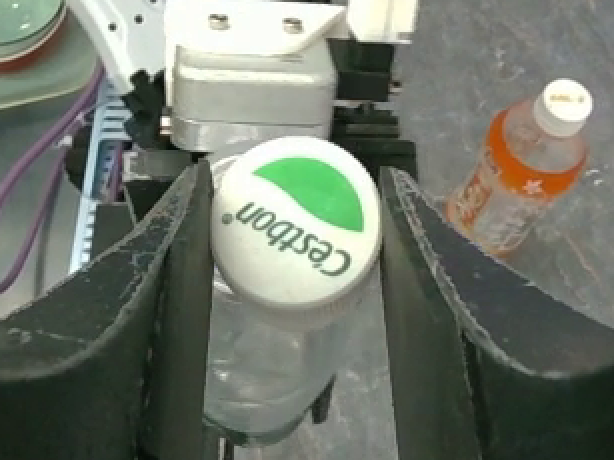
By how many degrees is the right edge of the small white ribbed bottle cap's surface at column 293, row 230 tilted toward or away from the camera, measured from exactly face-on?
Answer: 1° toward
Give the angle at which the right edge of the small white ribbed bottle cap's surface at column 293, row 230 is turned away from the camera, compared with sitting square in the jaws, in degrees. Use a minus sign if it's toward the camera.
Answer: 1
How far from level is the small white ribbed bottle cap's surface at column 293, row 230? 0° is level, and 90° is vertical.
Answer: 8°
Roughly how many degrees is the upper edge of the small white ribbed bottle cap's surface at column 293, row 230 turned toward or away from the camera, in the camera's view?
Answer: 12° away
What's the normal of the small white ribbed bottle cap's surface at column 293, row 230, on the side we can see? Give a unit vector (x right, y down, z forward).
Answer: x=0.01, y=-0.21, z=-0.98
